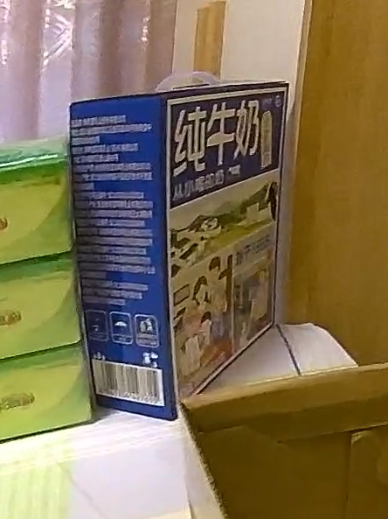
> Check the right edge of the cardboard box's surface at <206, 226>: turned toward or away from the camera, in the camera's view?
away from the camera
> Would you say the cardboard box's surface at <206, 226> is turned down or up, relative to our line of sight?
down
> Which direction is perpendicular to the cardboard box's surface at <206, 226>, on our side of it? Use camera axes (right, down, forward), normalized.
(0.86, 0.11, -0.49)
